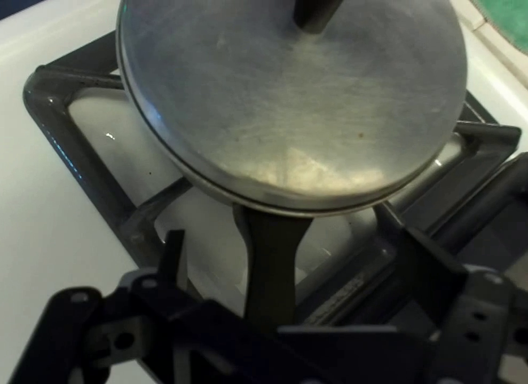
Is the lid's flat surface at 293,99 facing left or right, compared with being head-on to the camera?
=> right
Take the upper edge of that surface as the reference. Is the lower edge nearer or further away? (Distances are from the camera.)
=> nearer
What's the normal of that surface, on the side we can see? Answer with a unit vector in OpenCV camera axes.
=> [0.21, -0.23, -0.95]
